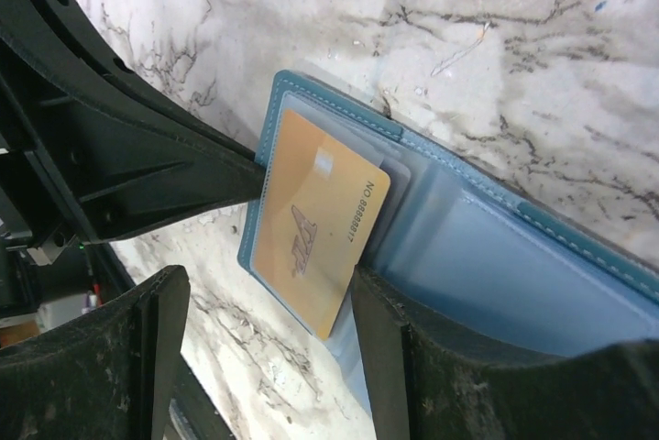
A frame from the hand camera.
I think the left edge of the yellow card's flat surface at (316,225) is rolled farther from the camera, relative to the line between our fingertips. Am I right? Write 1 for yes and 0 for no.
1
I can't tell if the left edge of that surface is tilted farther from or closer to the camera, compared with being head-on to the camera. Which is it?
Farther from the camera.
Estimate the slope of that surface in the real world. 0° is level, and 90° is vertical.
2°.
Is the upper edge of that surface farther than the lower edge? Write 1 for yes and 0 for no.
0
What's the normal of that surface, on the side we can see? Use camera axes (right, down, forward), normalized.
x=-0.69, y=0.20, z=-0.70
